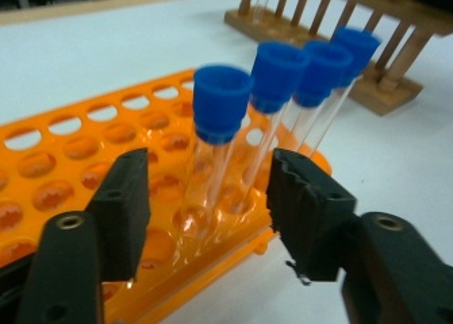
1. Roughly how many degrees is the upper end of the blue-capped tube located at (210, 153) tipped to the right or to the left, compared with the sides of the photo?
to the right by 13 degrees
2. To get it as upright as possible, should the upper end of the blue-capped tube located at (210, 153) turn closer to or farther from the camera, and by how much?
turn it farther from the camera by 4 degrees
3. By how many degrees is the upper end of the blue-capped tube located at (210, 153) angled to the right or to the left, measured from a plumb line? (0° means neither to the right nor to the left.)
to the right by 1 degree
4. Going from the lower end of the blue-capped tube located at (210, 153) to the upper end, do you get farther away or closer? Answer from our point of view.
closer
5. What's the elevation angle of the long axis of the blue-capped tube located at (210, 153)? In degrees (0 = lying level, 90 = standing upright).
86 degrees
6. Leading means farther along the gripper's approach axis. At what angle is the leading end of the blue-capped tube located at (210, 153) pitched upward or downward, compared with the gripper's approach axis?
downward by 57 degrees
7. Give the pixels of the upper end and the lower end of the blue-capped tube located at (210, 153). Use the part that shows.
(229, 66) and (191, 238)
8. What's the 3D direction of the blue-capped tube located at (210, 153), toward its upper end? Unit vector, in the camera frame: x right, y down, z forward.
x=0.19, y=-0.63, z=-0.75
